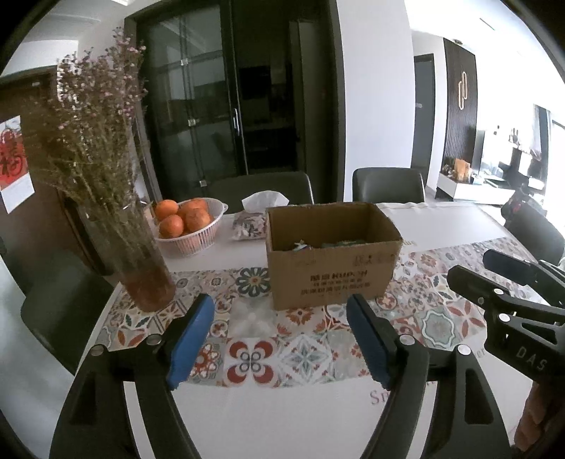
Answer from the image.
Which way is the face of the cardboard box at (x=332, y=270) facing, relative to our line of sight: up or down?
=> down
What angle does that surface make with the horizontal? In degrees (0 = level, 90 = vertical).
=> 89 degrees
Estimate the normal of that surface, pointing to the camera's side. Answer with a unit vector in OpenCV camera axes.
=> (0.04, 0.56, -0.83)
